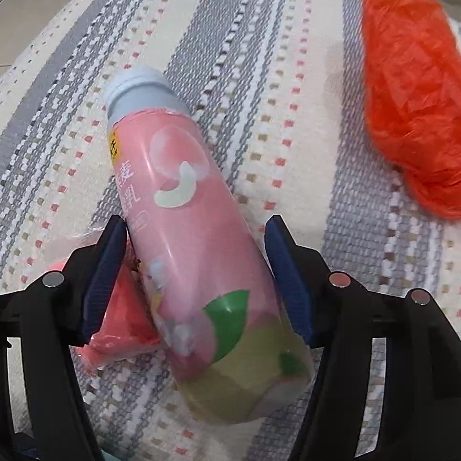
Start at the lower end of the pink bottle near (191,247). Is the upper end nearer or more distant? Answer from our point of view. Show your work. Ends: upper (136,67); lower (256,419)
Axis, lower to upper (right, down, forward): x=-0.36, y=-0.88, z=0.30
Result: more distant
